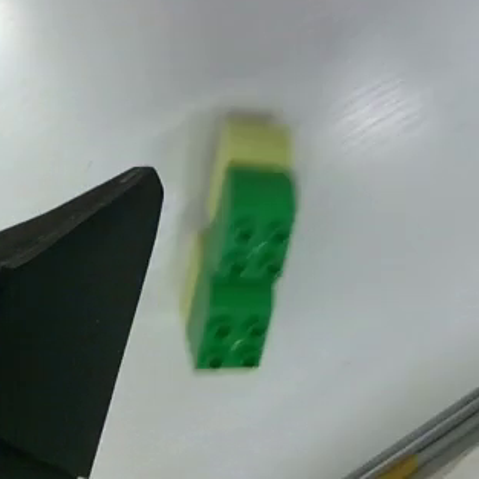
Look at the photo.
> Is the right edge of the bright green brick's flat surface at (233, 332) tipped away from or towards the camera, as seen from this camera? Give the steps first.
Normal (right, down, forward): [0.20, 0.38, -0.90]
Result: Away from the camera
